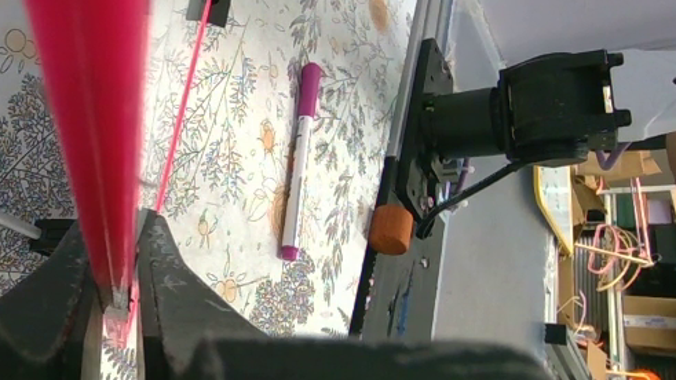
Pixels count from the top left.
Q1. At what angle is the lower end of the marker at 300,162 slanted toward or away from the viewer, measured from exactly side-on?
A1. Toward by 23 degrees

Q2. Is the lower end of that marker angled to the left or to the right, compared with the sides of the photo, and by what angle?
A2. Left by 7 degrees

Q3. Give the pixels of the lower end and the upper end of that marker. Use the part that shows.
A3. 287,260 and 312,63

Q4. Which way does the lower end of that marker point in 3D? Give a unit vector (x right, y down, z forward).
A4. [-0.10, 0.93, -0.35]

